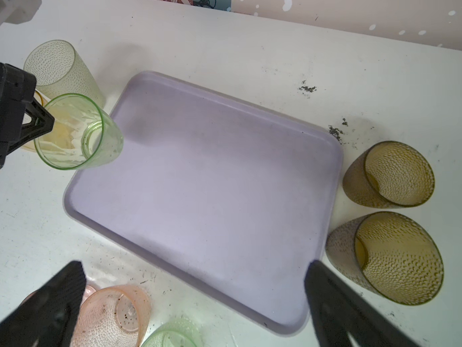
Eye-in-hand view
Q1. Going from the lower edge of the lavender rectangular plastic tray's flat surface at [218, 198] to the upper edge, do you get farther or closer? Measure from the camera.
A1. Farther.

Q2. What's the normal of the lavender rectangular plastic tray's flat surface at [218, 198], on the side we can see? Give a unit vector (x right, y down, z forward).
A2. (0.05, -0.25, -0.97)

